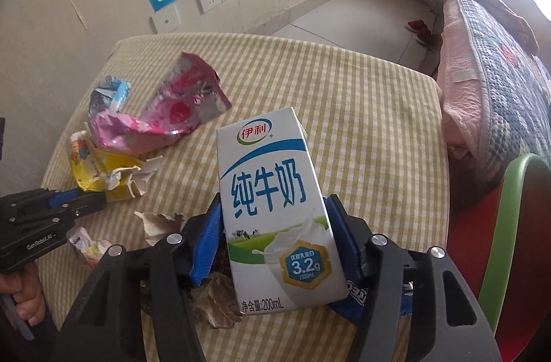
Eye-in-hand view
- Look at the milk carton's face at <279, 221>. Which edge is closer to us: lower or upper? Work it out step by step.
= Normal (right, down, forward): (-0.18, -0.34, -0.92)
Result: The lower edge
